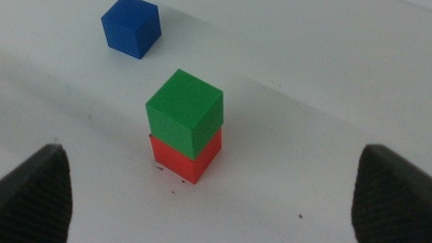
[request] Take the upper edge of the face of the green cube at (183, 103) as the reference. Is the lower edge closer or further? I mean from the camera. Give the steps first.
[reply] Normal (right, down, forward): [0.00, -0.54, -0.84]
Result: closer
